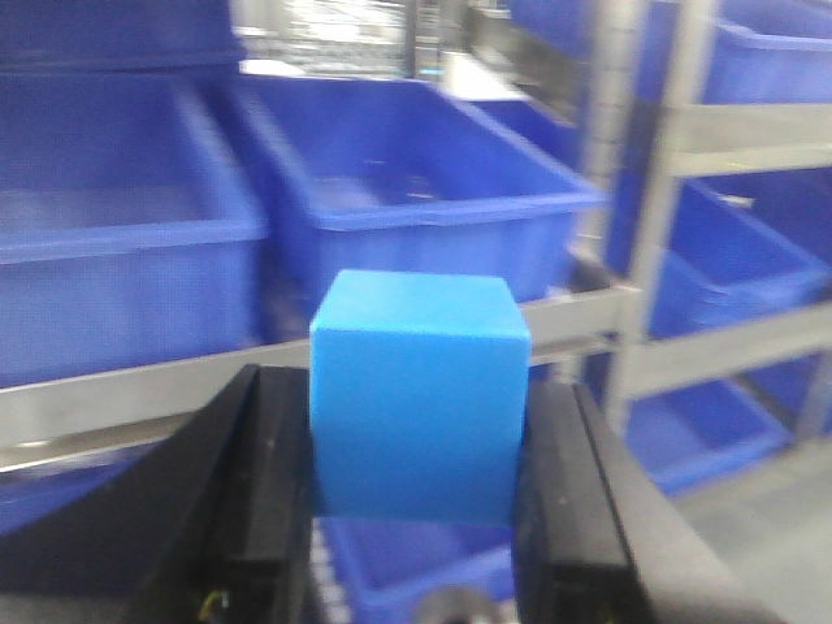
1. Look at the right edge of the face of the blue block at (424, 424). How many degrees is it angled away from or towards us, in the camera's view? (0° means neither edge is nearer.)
0 deg
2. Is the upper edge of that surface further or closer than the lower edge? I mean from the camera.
closer
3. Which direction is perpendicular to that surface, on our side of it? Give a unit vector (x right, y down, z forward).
(0.00, 0.40, -0.92)
